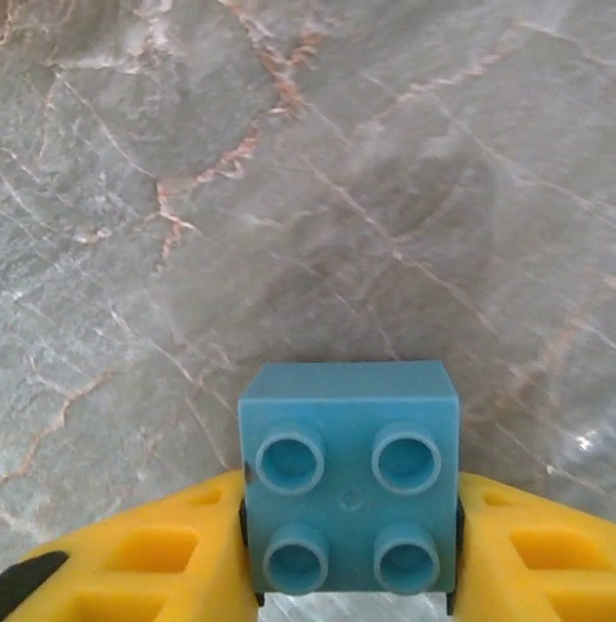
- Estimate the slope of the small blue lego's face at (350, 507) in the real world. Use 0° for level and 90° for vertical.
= 5°
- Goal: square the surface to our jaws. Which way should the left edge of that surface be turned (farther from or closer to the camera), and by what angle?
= Turn it 2° closer to the camera
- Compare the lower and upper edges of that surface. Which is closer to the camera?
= The upper edge
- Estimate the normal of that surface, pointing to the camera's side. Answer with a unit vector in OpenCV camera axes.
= (-0.13, 0.13, -0.98)
